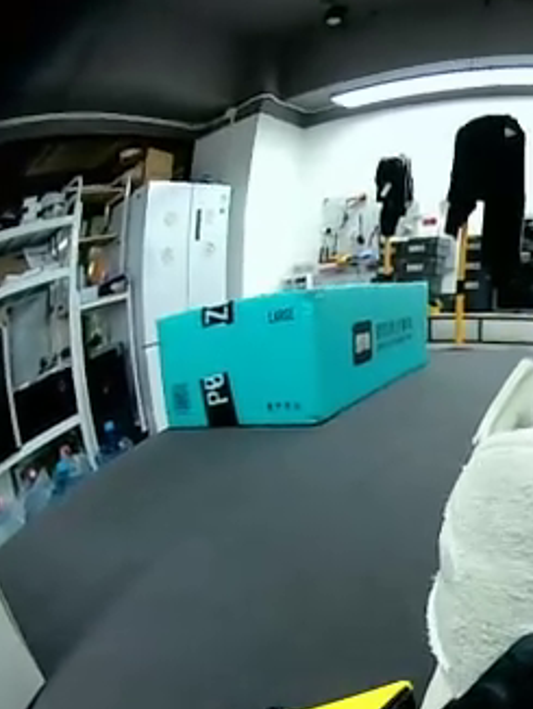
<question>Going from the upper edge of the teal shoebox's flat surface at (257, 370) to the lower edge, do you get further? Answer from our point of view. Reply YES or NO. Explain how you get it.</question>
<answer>Normal (right, down, forward): (-0.59, 0.17, -0.79)
Result: YES</answer>
